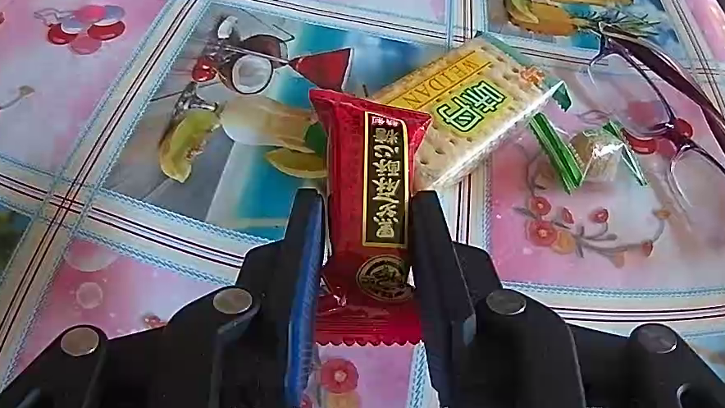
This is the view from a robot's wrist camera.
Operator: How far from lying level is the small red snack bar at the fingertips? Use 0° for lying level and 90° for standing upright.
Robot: 11°
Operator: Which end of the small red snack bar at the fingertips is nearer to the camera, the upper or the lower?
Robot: lower
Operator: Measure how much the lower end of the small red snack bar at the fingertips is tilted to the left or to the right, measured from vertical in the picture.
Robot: 2° left
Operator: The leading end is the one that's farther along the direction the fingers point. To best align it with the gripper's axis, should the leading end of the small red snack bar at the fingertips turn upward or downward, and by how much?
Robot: turn it 39° down
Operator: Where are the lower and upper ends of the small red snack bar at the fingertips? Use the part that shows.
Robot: [366, 344] and [374, 88]
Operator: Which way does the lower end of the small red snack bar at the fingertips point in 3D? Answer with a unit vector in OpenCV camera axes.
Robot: x=-0.04, y=0.93, z=-0.36
